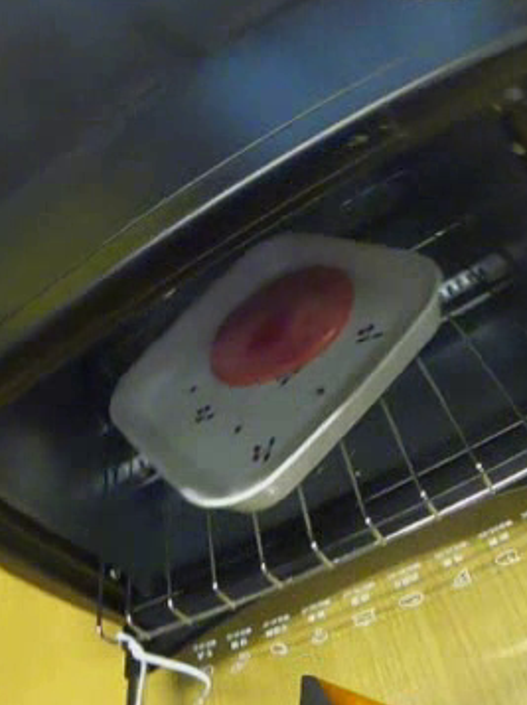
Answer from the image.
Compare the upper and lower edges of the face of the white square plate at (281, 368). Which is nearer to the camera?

Lower

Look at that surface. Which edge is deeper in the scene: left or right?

Left

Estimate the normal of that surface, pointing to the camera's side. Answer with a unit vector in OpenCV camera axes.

(-0.54, -0.66, -0.53)

